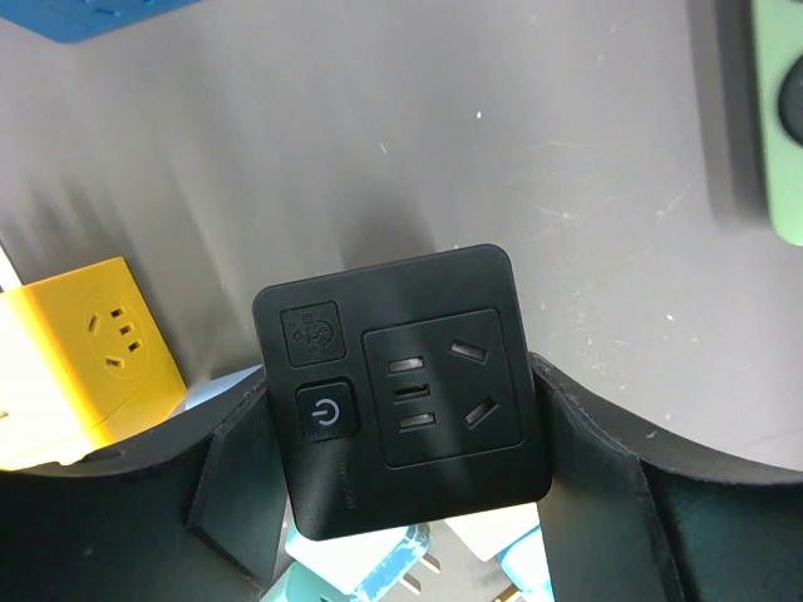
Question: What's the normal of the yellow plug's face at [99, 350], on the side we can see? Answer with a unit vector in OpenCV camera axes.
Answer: [0.95, -0.32, -0.02]

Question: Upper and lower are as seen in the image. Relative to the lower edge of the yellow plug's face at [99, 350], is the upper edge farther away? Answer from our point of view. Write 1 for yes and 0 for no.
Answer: 1

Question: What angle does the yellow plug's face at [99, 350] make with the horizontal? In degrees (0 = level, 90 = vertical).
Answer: 89°.

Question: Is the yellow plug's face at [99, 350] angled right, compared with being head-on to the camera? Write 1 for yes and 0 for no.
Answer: 1

